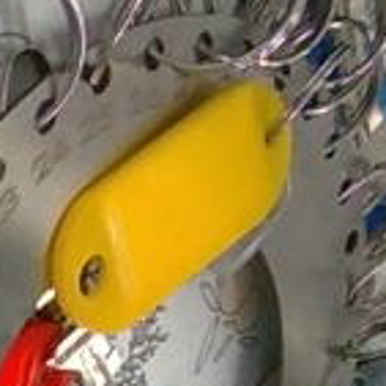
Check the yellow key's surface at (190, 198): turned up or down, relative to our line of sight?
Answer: Down
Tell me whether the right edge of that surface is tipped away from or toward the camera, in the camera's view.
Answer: Away
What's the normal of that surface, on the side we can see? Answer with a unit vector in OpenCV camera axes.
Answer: x=0.79, y=0.11, z=-0.60
